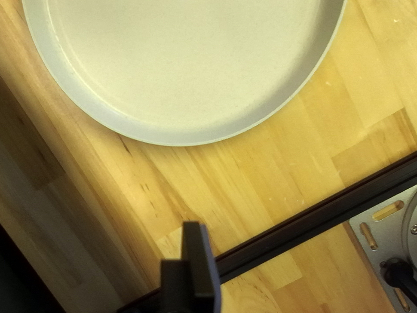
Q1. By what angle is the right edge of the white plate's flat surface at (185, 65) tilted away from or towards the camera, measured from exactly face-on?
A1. 1° away from the camera

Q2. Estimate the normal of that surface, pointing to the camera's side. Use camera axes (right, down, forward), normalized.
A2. x=0.06, y=0.14, z=-0.99

